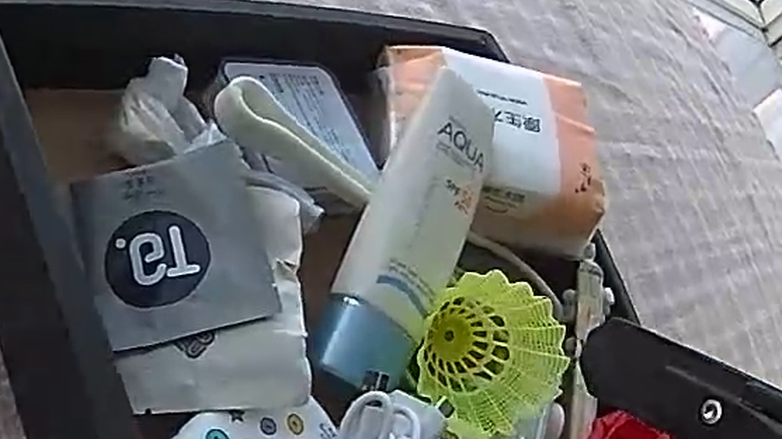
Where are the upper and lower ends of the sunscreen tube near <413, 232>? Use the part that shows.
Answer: <470, 77> and <346, 385>
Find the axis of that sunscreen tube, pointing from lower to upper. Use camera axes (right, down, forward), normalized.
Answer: [0.37, -0.83, 0.42]
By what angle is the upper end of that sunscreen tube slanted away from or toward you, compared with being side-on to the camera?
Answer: 25 degrees away.
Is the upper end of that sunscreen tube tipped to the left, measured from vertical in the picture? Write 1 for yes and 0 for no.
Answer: 0
